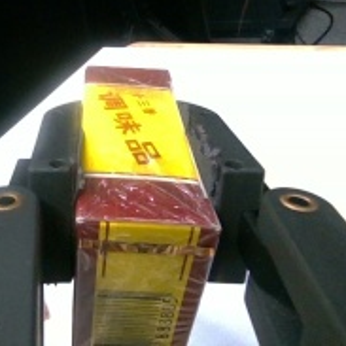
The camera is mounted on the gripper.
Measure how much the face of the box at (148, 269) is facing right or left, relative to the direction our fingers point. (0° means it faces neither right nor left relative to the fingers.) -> 1° right
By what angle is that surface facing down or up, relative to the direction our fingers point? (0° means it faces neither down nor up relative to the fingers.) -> 7° down
